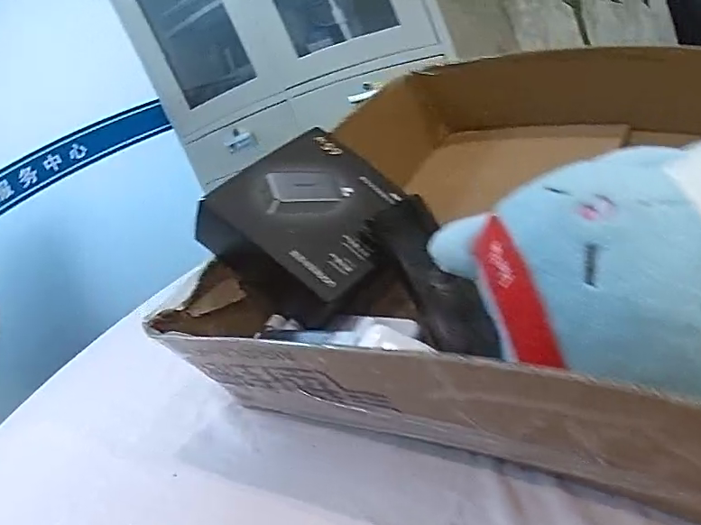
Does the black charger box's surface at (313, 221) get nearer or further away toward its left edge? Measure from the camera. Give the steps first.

Normal (right, down, forward): [0.32, -0.47, -0.82]
Result: nearer

